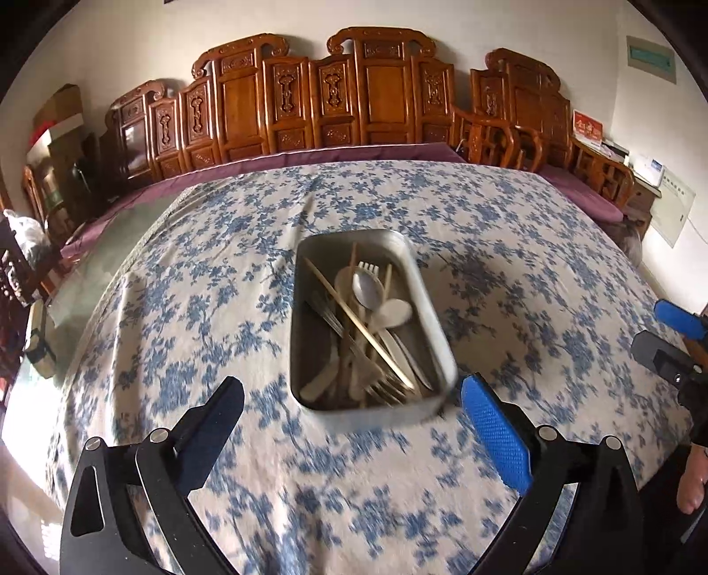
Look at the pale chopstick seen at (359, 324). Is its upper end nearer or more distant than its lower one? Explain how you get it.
Ends: upper (304, 257); lower (413, 390)
Axis, lower to upper (right, down, forward): [-0.52, -0.57, 0.64]
Result: more distant
